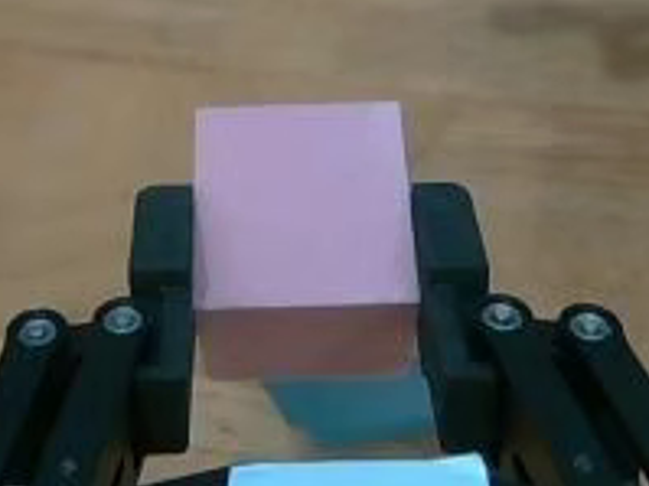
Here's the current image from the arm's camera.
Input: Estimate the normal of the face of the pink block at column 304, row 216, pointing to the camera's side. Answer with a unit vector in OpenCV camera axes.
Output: [0.00, -0.40, -0.92]
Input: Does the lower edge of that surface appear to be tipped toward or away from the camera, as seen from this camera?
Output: toward
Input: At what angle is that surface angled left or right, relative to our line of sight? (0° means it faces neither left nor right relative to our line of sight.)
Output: left by 1°
